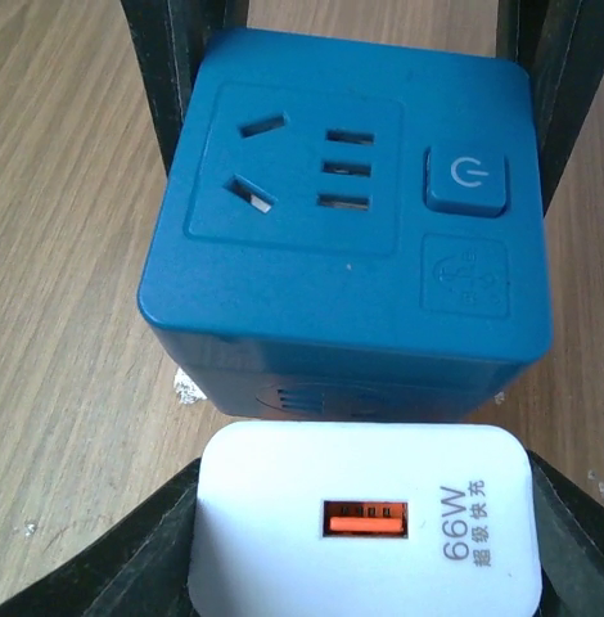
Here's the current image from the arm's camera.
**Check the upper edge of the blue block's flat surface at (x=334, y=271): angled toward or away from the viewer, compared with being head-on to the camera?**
Away

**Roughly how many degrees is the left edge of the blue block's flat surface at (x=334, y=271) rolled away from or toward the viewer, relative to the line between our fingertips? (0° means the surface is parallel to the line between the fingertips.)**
Toward by 5 degrees

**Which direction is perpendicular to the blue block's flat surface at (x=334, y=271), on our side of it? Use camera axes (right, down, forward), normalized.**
x=-0.03, y=-0.41, z=-0.91

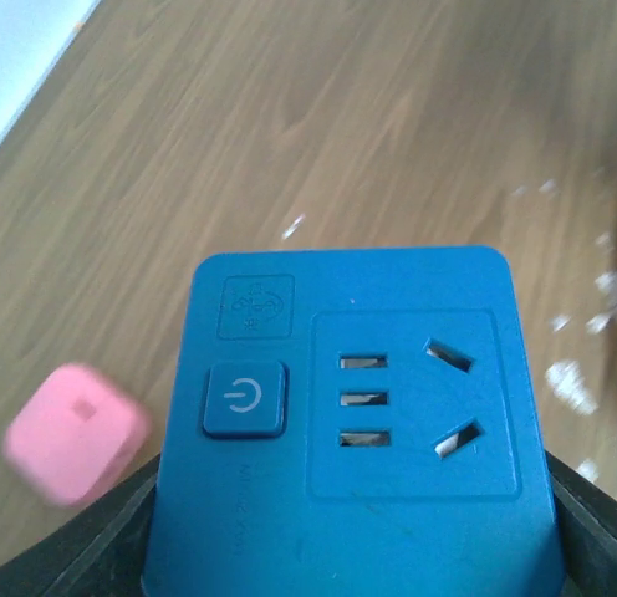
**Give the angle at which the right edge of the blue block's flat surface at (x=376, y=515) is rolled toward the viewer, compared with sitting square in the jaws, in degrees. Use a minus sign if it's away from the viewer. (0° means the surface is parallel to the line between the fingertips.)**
1

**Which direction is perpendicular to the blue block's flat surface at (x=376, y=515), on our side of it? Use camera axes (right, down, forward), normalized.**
x=-0.11, y=-0.48, z=-0.87

